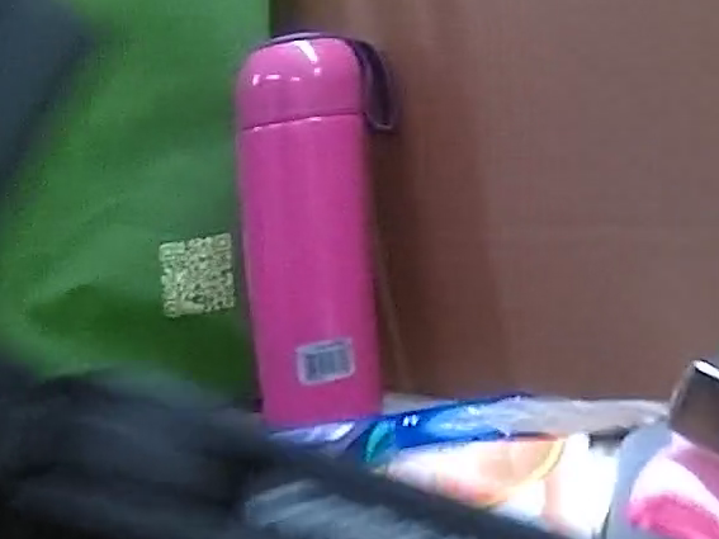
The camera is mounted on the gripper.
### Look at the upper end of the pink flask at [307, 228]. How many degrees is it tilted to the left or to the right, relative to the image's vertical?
Left by 3°

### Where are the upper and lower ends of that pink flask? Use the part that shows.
[305, 33] and [322, 423]

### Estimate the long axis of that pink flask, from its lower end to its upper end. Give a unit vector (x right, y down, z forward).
x=-0.09, y=-1.00, z=-0.02

